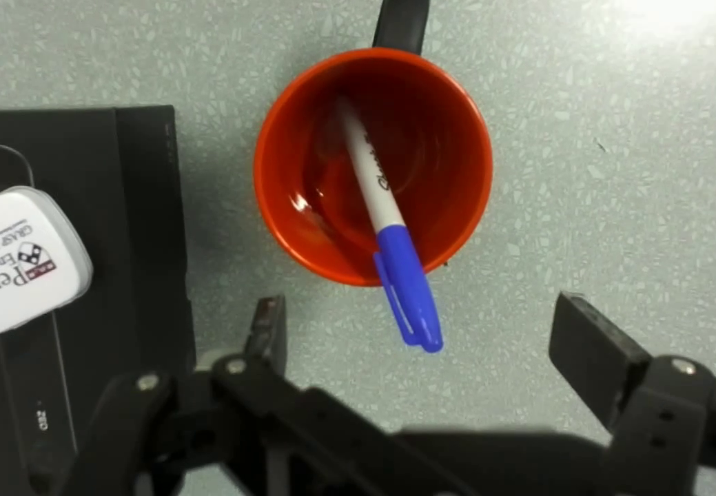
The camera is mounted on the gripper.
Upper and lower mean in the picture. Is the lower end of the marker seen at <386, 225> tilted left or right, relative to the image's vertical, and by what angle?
Right by 18°
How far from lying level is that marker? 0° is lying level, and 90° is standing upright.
50°
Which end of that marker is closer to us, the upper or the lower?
The lower end
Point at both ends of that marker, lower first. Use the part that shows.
<429, 353> and <344, 96>
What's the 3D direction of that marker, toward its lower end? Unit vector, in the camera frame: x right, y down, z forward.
x=0.22, y=0.79, z=-0.57
